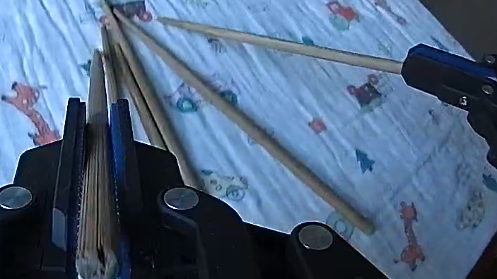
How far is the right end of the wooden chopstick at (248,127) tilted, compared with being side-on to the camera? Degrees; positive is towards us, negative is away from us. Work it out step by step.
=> Ends: right (372,233); left (122,19)
Axis, left to right (right, down, forward): (0.75, 0.65, -0.07)
Result: 6
